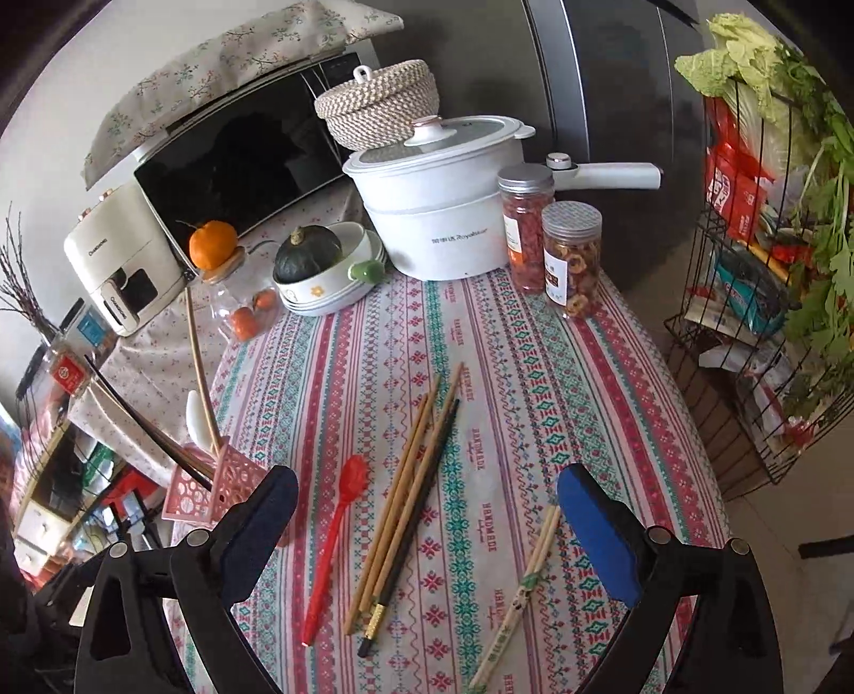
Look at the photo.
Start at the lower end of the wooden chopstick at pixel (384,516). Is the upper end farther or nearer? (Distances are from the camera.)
Farther.
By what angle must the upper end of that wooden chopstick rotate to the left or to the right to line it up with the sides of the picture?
Turn it left by 18 deg.
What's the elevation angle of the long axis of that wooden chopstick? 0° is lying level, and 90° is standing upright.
1 deg.
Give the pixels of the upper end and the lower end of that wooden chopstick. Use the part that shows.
(424,396) and (345,633)
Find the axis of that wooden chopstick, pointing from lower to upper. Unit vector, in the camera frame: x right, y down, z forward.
(0.27, -0.74, 0.61)
